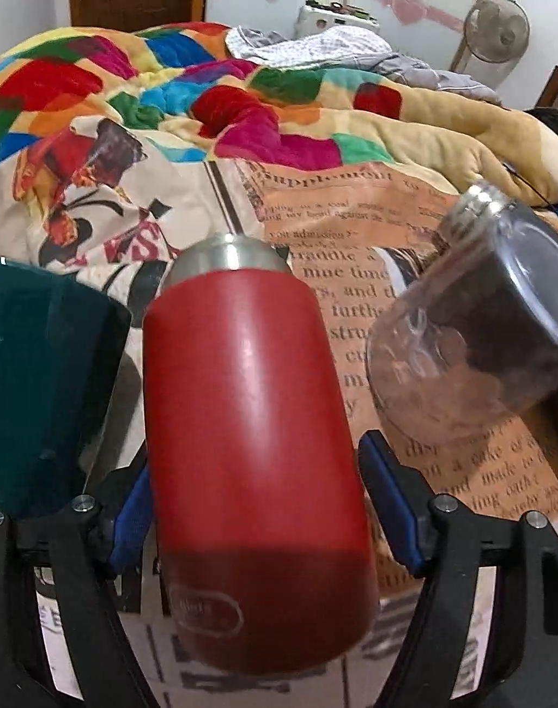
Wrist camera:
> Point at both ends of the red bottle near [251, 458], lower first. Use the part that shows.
[295, 670] and [216, 237]
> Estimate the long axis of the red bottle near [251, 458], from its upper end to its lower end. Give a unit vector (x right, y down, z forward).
x=0.19, y=0.92, z=-0.34
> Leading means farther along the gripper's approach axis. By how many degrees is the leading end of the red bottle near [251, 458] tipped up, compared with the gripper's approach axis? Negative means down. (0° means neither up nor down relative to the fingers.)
53
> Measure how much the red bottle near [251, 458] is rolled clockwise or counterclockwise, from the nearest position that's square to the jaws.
Counterclockwise by 13 deg
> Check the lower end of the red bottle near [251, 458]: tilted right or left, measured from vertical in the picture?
Right
